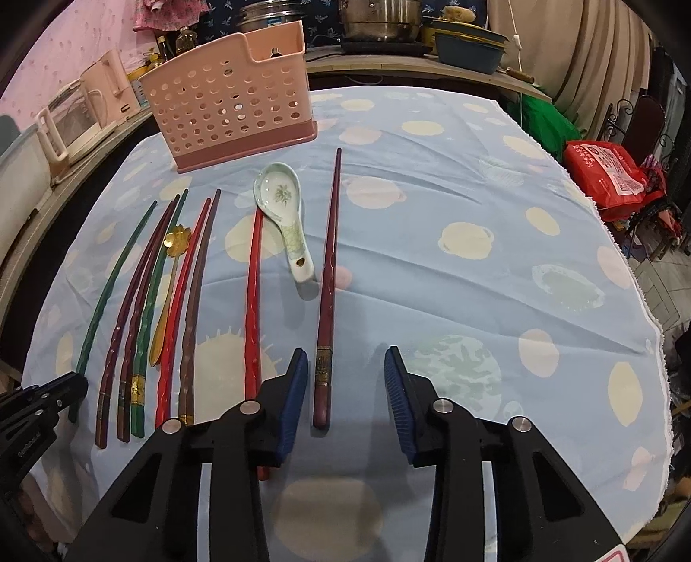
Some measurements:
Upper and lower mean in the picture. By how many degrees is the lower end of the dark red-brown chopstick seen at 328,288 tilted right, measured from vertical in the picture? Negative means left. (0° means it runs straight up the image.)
-4
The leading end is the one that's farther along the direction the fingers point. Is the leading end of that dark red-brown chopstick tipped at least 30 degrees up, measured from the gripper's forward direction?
yes
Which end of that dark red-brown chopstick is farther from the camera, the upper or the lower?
the upper end
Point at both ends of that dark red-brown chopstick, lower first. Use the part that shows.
321,430 and 338,148
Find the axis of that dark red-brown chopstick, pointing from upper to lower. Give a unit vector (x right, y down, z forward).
[-0.02, 0.82, -0.57]
